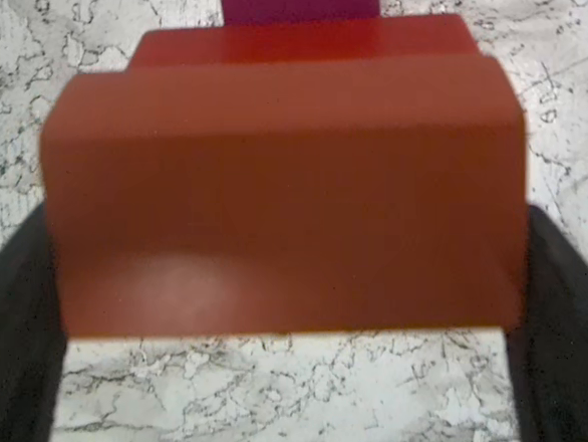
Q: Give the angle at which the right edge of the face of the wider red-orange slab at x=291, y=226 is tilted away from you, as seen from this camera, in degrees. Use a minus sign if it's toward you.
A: -2
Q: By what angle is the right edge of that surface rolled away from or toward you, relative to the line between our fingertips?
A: toward me by 3 degrees
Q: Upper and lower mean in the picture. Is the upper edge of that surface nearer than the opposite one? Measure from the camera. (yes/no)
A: yes
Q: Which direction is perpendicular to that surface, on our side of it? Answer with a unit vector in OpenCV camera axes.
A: (-0.03, 0.61, -0.79)
